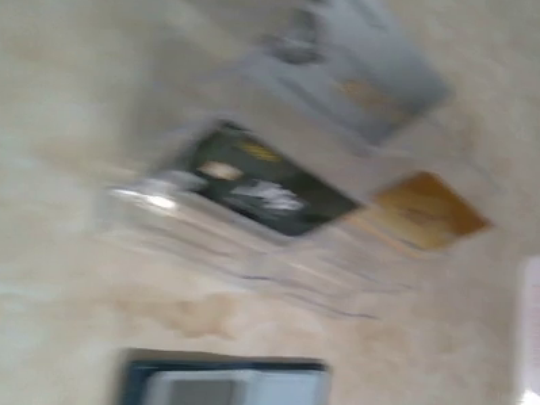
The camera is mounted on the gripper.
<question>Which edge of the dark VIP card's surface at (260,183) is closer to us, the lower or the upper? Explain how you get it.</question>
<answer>Normal (right, down, forward): (0.10, 0.82, -0.57)
Result: the upper edge</answer>
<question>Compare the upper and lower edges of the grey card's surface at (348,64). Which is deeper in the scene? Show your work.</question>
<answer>Normal (right, down, forward): (0.18, 0.77, -0.61)
Result: the lower edge</answer>
